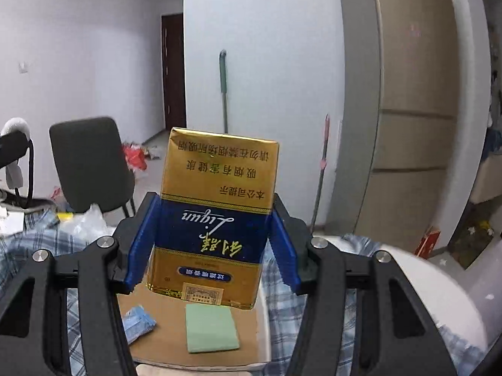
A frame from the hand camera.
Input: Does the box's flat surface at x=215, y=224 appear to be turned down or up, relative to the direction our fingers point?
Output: Up.
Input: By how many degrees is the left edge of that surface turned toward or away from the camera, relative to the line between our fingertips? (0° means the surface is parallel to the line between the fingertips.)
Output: Away by 6 degrees.
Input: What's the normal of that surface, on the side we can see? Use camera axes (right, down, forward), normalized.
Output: x=0.08, y=0.01, z=-1.00
